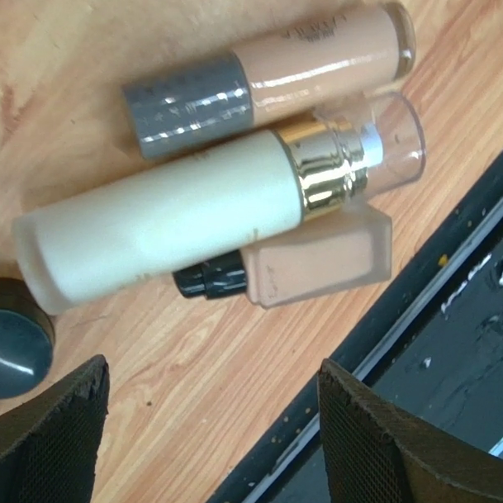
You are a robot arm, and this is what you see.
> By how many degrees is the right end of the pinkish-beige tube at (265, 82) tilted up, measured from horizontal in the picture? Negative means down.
18
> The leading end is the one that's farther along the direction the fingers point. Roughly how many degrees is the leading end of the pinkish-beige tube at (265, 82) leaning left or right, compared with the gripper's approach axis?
71° right
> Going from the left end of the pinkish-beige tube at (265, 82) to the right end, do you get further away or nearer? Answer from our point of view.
Further away
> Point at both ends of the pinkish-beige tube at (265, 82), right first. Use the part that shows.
(412, 34) and (131, 126)
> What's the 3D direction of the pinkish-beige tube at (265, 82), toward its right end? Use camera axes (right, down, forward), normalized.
(0.93, -0.33, 0.18)
